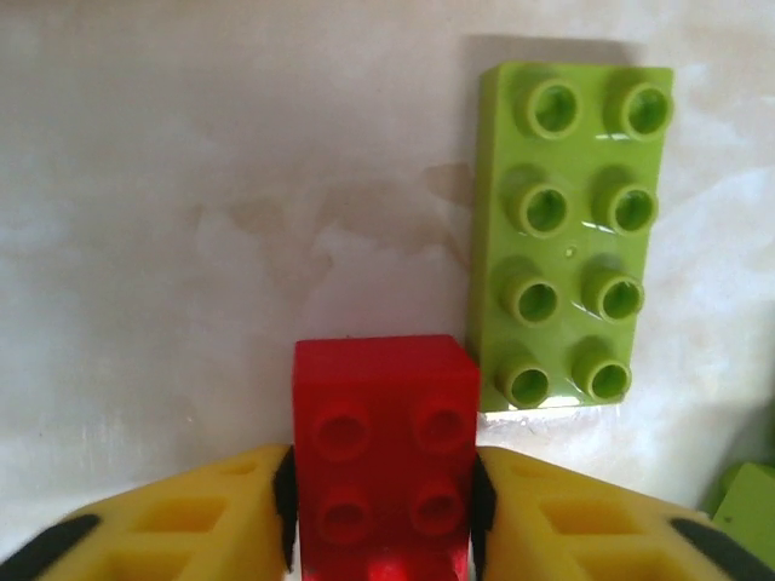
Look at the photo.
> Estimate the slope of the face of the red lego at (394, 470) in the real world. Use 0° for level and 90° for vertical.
3°
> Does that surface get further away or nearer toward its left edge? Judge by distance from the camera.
Nearer
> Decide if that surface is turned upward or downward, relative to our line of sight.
Down
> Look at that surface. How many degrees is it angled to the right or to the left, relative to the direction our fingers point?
6° right
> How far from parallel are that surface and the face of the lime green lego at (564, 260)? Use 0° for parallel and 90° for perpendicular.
1°
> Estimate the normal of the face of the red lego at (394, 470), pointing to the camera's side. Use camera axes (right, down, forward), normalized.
x=0.11, y=0.25, z=-0.96
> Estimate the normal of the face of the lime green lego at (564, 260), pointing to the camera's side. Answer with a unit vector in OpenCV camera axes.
x=0.10, y=0.25, z=-0.96
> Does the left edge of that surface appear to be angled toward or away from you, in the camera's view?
Toward
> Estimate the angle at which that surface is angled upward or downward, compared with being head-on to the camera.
12° down
